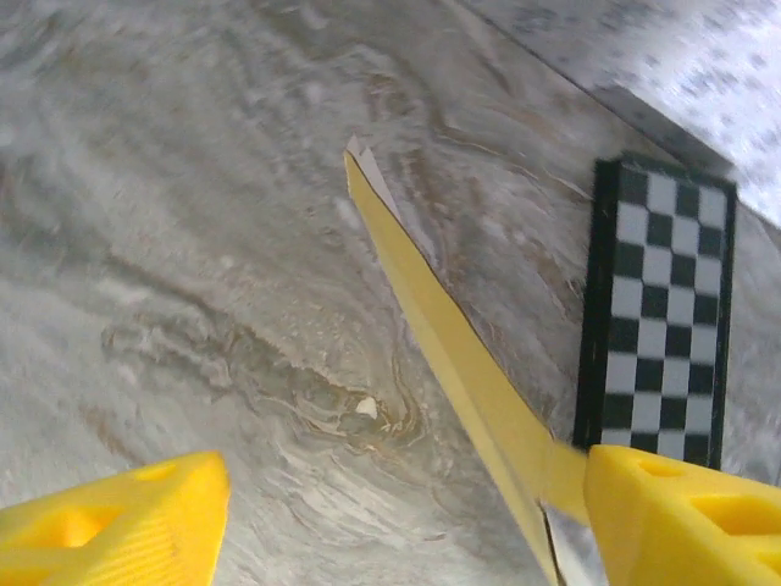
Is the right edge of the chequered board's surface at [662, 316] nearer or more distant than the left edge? more distant
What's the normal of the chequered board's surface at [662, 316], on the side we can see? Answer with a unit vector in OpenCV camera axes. (0.33, -0.02, -0.94)
